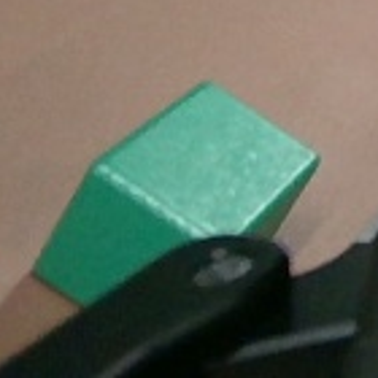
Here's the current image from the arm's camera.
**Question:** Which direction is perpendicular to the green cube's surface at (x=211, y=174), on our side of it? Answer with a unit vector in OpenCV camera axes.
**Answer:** x=0.30, y=-0.61, z=-0.73

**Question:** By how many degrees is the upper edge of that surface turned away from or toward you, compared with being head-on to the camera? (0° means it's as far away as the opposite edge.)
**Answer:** Away by 40°.

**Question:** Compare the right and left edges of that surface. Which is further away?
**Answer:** Right.

